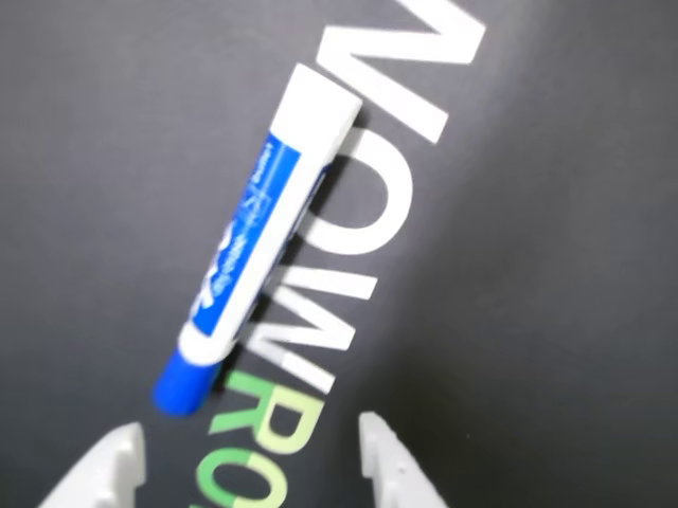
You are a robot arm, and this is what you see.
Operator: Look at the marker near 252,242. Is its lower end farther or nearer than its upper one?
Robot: Farther.
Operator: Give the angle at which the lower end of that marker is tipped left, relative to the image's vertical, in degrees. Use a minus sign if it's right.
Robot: 26
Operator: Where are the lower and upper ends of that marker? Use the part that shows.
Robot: 168,413 and 330,80
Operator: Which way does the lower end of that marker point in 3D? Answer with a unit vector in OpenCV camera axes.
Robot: [-0.48, 0.81, 0.35]
